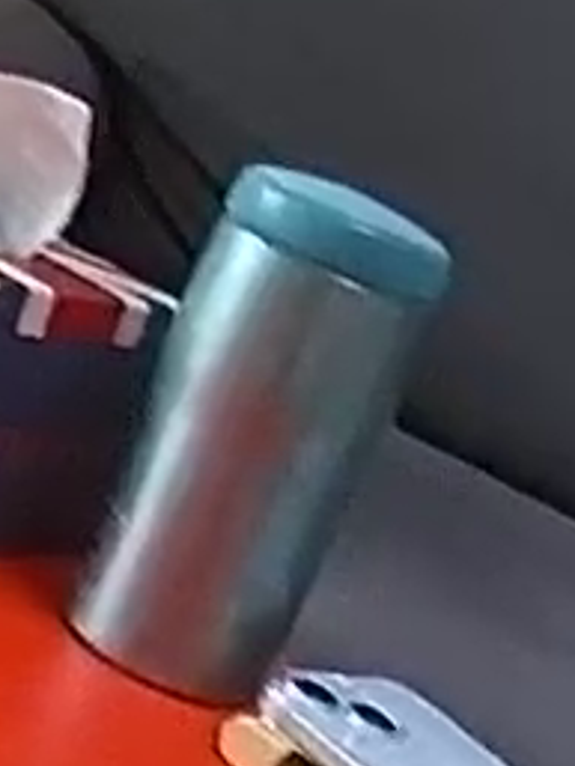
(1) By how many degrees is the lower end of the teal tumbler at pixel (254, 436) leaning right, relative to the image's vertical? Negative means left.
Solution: -22
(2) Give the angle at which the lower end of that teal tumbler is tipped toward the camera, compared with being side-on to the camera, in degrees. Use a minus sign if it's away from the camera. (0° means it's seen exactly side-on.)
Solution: -13
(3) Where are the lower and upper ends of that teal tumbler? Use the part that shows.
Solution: (153, 687) and (352, 187)
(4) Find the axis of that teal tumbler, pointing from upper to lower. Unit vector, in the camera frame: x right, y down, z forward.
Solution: x=-0.38, y=0.91, z=0.19
